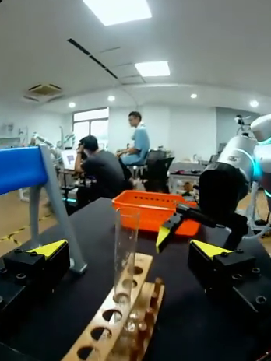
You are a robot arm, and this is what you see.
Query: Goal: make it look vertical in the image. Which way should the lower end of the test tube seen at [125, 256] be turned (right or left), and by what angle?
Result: turn it 3 deg right
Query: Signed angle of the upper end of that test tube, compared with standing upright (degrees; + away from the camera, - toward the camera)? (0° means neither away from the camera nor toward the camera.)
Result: 2
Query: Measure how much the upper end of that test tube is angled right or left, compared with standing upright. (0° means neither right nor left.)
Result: 2 deg right
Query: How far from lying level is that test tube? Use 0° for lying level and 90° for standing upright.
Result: 87 deg
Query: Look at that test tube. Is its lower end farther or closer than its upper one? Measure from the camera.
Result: farther
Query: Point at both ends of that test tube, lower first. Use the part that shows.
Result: [122, 304] and [128, 207]
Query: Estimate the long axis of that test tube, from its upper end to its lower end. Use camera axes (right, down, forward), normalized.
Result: (-0.06, 0.98, 0.18)
